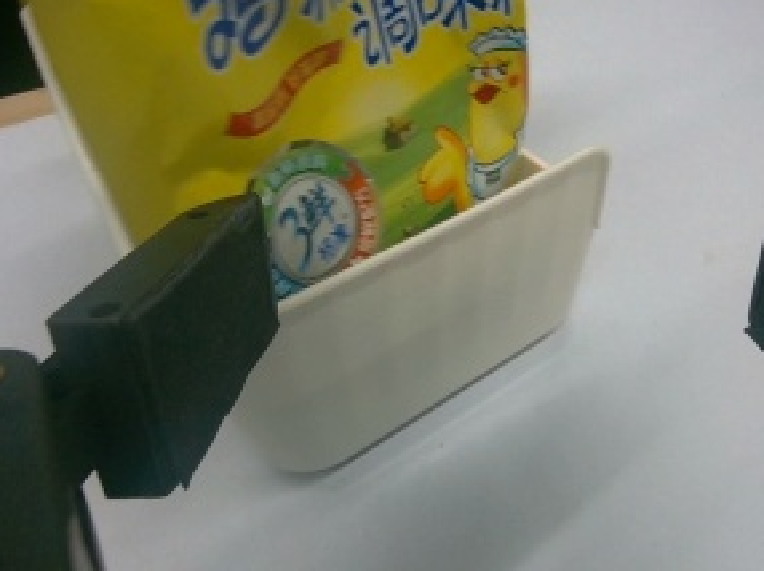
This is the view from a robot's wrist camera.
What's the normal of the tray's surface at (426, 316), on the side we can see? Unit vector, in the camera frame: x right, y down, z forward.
(0.48, 0.58, -0.66)
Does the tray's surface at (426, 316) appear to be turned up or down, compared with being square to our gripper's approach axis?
Down
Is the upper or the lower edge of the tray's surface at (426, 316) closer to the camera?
The upper edge
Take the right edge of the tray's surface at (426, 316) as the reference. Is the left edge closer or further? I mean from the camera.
Closer
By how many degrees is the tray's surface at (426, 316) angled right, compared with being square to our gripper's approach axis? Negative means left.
38
